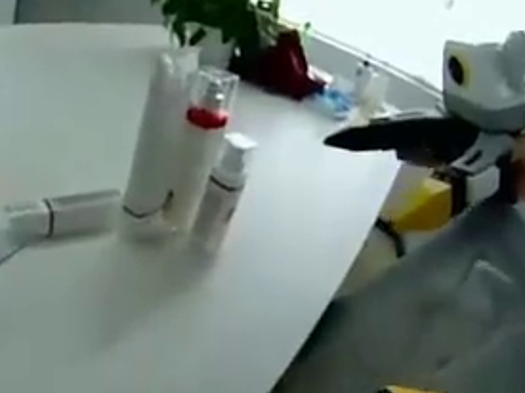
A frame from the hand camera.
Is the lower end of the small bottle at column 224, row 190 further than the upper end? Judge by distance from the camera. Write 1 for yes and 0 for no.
1
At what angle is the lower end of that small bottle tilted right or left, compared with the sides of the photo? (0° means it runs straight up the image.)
20 degrees left.
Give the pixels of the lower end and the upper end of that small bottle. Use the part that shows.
column 202, row 246 and column 244, row 134
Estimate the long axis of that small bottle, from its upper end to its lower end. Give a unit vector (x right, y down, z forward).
(-0.36, 0.85, 0.38)
